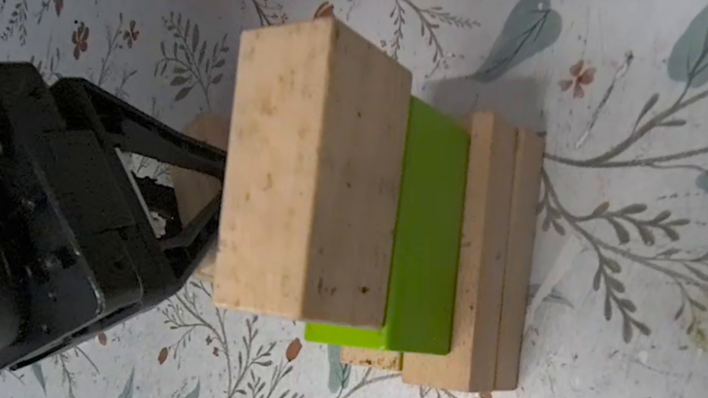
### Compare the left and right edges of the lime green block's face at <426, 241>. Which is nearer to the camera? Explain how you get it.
Normal (right, down, forward): [0.71, -0.02, -0.70]
Result: left

